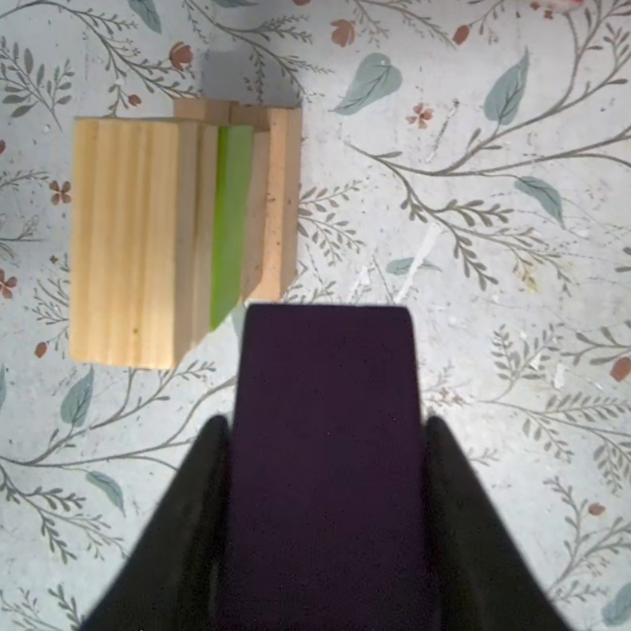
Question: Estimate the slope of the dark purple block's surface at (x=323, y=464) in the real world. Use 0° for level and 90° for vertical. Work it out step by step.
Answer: Normal (right, down, forward): (-0.01, -0.32, -0.95)
Up: (-0.16, 0.33, -0.93)
Result: 39 degrees

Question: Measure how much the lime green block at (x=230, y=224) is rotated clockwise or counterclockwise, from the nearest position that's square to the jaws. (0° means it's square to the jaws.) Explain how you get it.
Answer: Ends: upper (x=237, y=124); lower (x=224, y=328)
Axis, lower to upper (right, down, forward): (0.07, -0.94, -0.34)
Fingers: (0.01, -0.69, 0.72)
Result: Clockwise by 5 degrees

